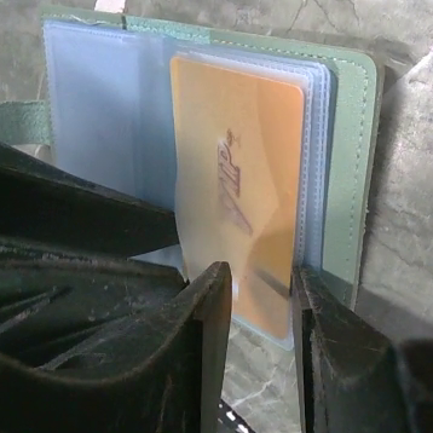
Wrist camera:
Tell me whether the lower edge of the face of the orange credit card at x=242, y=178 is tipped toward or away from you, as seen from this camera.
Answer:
away from me
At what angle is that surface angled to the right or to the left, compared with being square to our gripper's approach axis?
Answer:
to the left by 40 deg
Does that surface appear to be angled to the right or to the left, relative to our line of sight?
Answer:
to the left
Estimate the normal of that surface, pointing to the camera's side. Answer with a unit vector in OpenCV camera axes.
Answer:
(-0.69, 0.32, -0.64)
